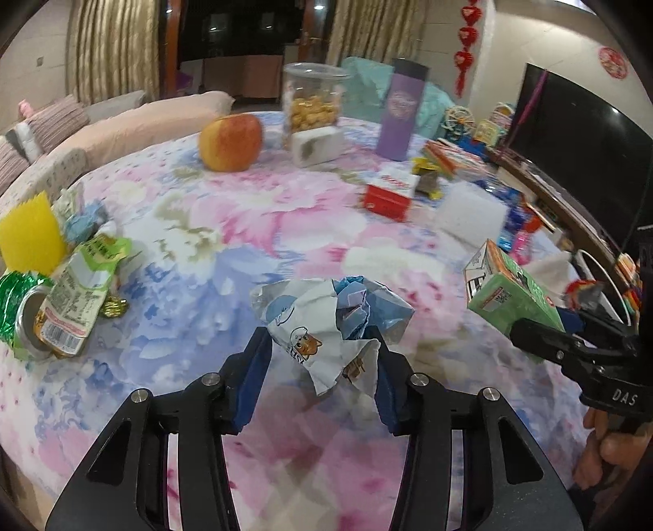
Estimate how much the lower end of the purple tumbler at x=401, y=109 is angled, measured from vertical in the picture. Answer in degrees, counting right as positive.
-14

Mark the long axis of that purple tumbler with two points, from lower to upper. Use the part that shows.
x=387, y=159 and x=412, y=61

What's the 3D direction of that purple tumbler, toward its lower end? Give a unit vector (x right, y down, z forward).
(-0.16, 0.70, 0.70)

